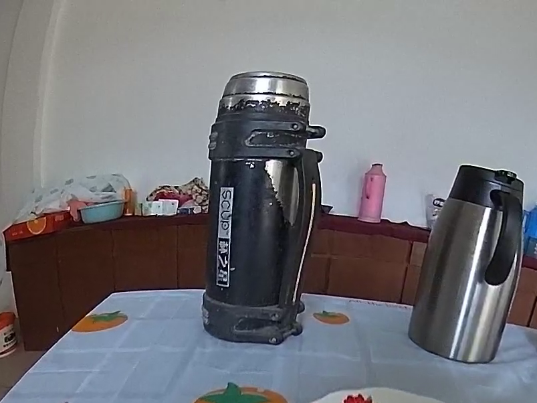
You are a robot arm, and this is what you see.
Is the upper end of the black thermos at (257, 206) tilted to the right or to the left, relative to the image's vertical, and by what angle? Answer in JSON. {"direction": "right", "degrees": 3}
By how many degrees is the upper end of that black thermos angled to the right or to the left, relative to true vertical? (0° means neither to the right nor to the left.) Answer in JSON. {"direction": "left", "degrees": 1}
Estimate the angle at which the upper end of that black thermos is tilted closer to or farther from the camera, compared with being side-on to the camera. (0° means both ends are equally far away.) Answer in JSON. {"direction": "closer", "degrees": 5}
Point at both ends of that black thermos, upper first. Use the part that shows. (268, 71) and (252, 345)
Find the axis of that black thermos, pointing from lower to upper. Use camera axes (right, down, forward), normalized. x=0.04, y=-1.00, z=-0.06
